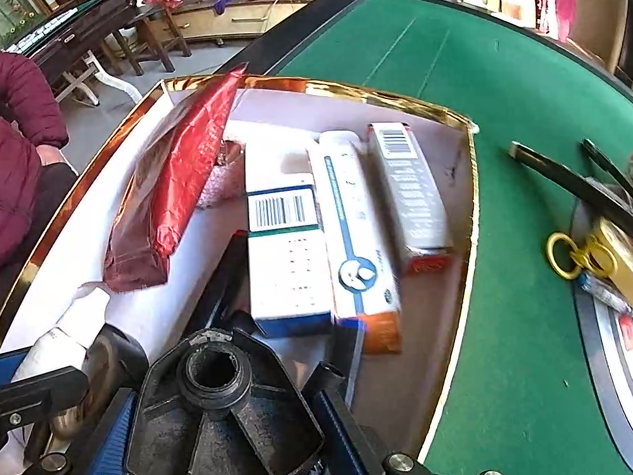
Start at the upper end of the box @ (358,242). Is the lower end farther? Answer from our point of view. nope
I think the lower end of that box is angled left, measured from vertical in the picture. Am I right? nope
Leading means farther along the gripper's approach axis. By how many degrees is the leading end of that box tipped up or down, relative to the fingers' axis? up by 55°
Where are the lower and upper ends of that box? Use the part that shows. (380,355) and (326,132)
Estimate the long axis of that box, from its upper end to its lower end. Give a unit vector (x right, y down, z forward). [0.15, 0.84, -0.51]
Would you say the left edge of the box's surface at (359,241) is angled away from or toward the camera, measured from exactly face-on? toward
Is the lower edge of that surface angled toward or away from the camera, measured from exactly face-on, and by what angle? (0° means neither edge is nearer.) toward by 32°
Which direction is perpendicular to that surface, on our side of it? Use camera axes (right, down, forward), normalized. [0.07, -0.53, -0.84]
